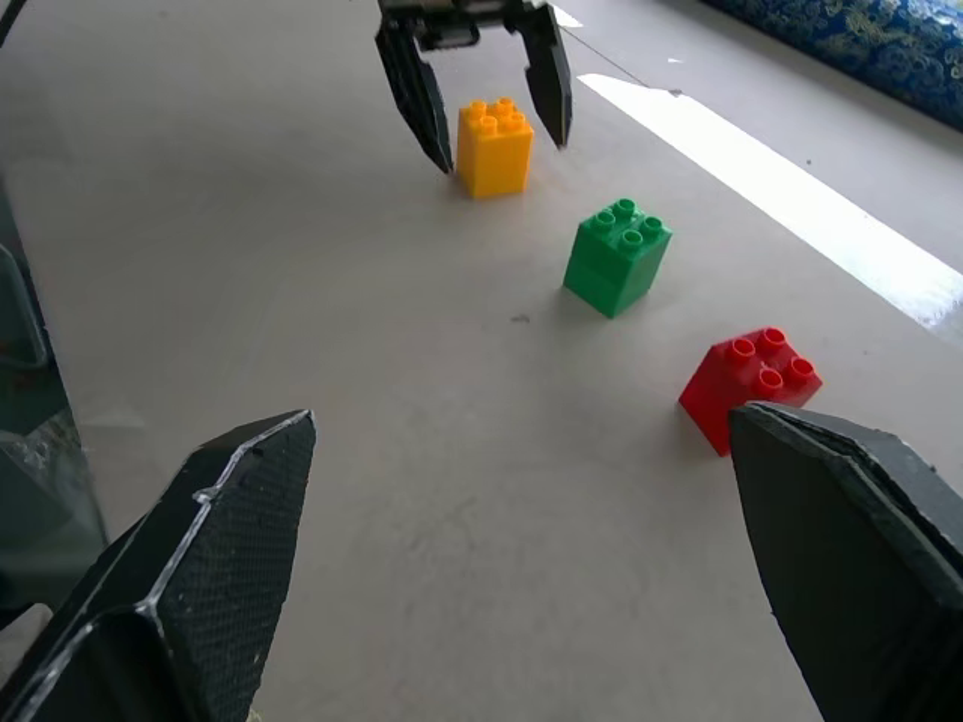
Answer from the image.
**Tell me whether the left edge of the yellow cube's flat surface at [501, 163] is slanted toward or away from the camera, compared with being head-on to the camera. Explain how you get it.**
Normal (right, down, forward): (0.31, 0.71, -0.63)
Result: toward

